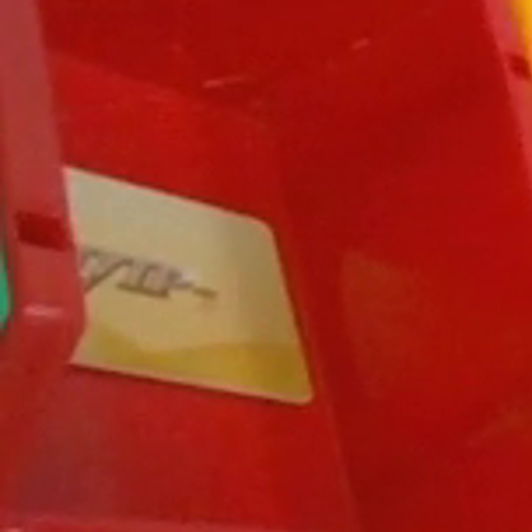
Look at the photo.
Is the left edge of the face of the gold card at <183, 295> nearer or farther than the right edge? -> nearer
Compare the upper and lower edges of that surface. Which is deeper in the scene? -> upper
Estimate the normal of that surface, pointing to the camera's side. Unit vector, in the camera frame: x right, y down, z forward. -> x=0.55, y=-0.50, z=-0.67
